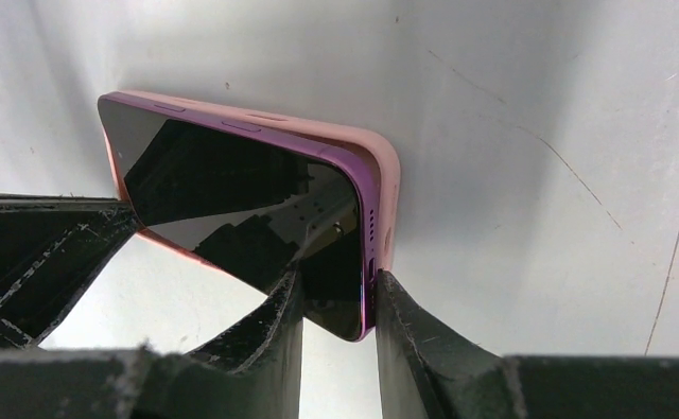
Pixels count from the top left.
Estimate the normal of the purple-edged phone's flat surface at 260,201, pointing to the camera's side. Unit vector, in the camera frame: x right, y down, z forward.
(-0.58, 0.31, -0.75)
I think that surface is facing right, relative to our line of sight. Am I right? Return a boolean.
False
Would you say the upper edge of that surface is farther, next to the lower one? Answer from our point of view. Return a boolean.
False
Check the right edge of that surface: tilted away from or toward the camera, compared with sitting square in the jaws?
Toward
